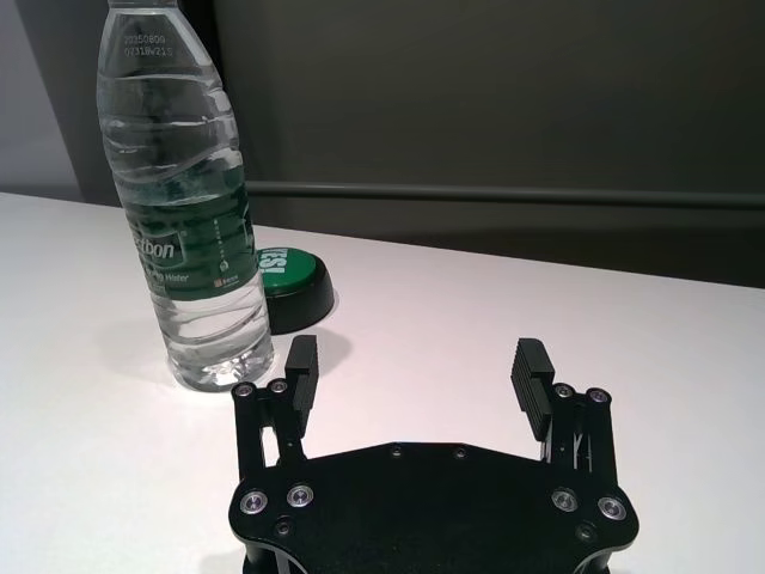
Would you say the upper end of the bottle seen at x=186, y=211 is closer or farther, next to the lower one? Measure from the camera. closer
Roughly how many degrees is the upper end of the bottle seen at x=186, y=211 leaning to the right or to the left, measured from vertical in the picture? left by 14 degrees
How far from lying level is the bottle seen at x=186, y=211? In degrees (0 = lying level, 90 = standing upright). 88 degrees
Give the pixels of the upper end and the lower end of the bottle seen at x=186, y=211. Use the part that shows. x=133, y=0 and x=231, y=387
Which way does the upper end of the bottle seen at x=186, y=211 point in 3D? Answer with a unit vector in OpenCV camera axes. (-0.04, -0.87, -0.48)
